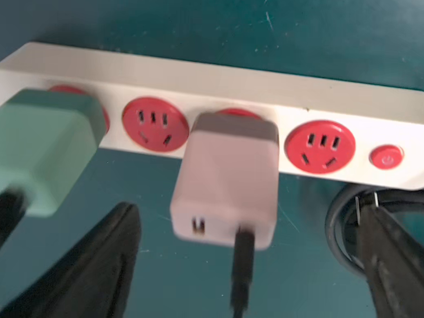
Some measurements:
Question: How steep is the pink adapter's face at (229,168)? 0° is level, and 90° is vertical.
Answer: 78°

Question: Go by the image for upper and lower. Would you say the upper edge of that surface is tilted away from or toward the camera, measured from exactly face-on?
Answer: Away from the camera

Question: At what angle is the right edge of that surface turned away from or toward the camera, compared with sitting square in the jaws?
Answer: 4° away from the camera

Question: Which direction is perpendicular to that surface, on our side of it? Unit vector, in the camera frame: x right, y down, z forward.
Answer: x=-0.04, y=-0.48, z=-0.88

